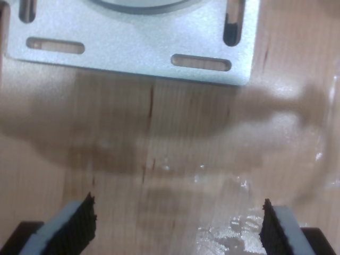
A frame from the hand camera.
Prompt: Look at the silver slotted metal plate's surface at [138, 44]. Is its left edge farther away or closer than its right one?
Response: farther away

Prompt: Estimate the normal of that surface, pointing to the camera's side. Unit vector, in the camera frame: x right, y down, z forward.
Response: [-0.07, 0.10, -0.99]

